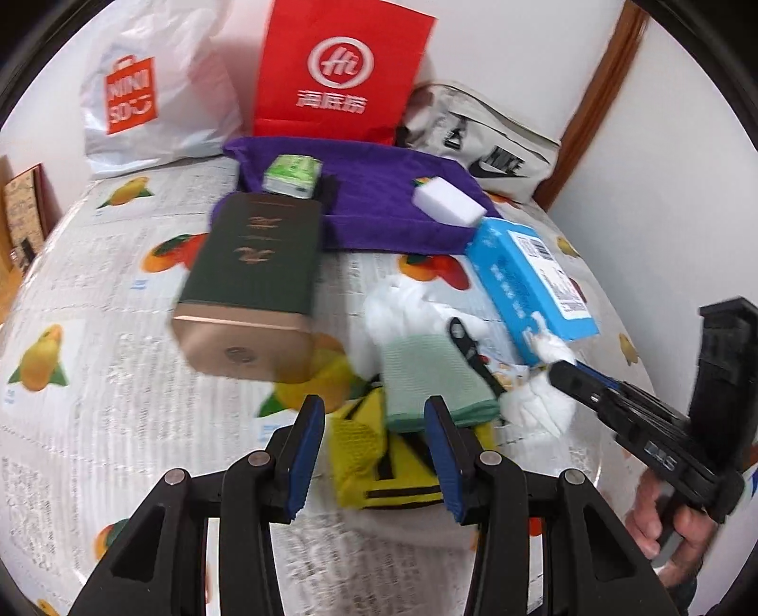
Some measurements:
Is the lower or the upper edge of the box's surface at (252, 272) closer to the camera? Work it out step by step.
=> Normal (right, down, forward): [0.29, -0.60, -0.74]
Result: lower
